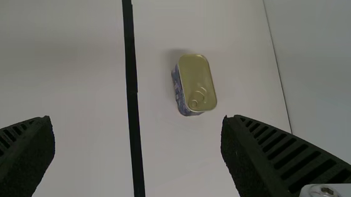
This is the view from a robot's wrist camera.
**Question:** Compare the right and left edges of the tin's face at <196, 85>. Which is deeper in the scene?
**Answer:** the right edge

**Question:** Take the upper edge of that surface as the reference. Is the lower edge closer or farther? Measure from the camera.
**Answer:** closer

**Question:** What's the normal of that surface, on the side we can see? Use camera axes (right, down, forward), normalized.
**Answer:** (0.24, -0.26, -0.93)

